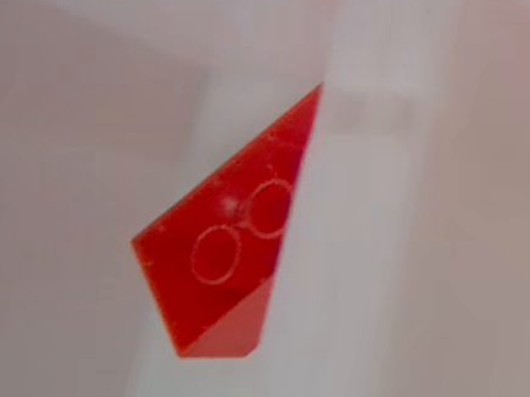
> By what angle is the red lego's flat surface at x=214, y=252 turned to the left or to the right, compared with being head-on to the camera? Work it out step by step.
Normal (right, down, forward): (-0.61, -0.22, -0.76)
Result: 41° left
